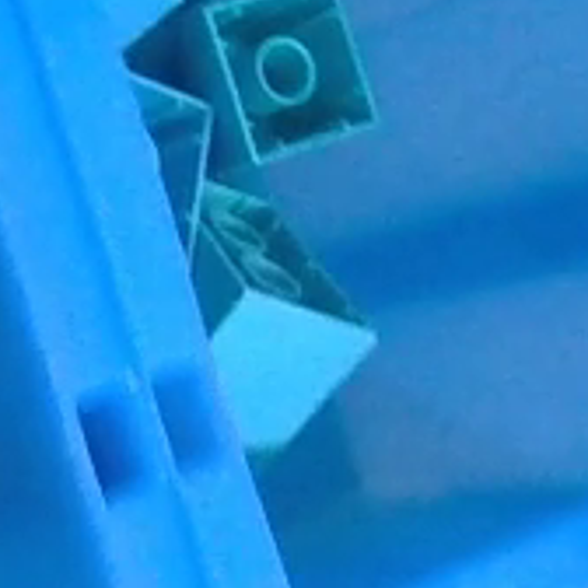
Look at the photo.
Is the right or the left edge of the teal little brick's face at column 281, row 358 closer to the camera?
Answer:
Left
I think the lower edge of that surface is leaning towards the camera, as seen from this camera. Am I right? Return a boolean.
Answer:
False
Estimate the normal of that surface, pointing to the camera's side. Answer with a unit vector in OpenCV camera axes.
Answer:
(0.40, 0.57, -0.72)
